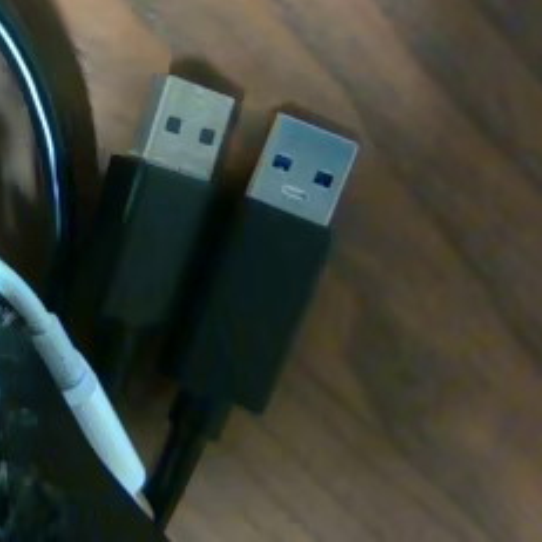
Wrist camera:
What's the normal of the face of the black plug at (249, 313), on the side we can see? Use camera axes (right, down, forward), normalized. (0.28, 0.18, -0.94)
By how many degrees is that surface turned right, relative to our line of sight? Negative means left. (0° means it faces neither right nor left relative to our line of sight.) 15
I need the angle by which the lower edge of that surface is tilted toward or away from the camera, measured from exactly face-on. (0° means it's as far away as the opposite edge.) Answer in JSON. {"direction": "away", "degrees": 14}
